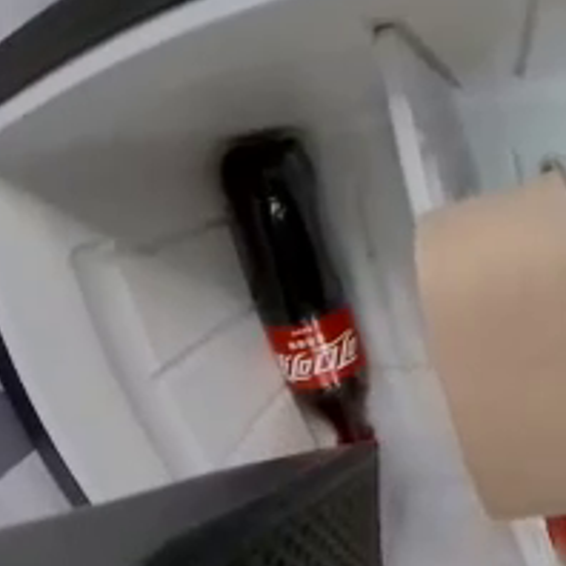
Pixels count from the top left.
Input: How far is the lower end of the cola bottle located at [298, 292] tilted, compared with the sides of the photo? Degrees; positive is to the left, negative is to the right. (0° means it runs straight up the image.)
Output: -18
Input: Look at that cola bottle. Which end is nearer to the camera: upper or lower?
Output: Upper.
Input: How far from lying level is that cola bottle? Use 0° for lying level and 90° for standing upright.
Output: 0°.
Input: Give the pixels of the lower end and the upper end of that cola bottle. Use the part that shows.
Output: [357, 442] and [255, 134]
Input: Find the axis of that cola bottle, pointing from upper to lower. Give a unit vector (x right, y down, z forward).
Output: [0.31, 0.94, 0.17]
